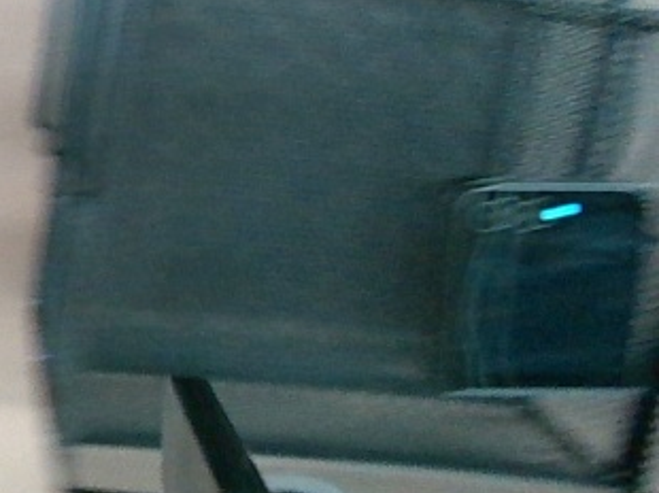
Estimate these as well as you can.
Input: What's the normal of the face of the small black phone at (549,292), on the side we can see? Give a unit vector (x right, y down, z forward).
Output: [0.35, 0.32, -0.88]
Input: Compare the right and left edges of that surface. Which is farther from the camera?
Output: the right edge
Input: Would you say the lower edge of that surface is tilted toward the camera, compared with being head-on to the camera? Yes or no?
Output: no
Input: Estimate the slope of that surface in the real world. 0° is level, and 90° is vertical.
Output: 3°
